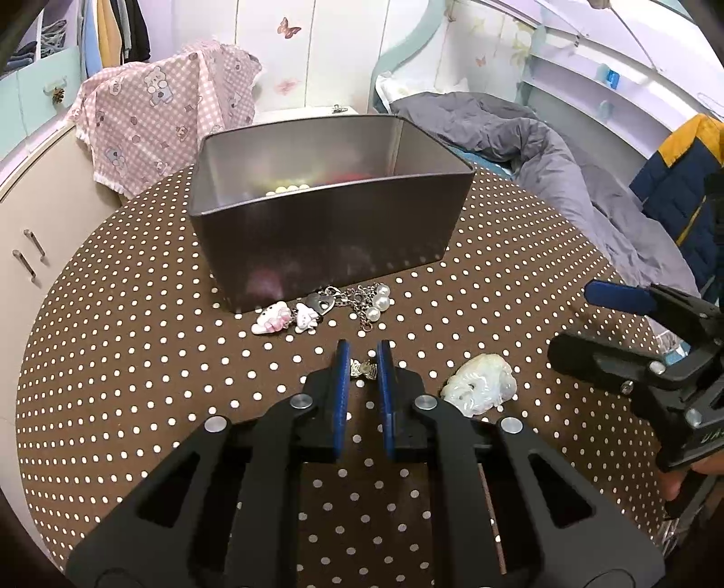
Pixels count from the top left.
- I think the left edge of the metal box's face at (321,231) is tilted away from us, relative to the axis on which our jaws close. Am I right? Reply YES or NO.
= NO
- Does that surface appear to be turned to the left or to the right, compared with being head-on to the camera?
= to the right
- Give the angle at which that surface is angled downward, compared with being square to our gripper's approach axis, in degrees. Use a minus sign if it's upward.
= 37
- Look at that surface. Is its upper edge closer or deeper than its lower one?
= closer
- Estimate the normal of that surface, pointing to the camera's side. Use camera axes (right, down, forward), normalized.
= (0.38, 0.76, -0.52)
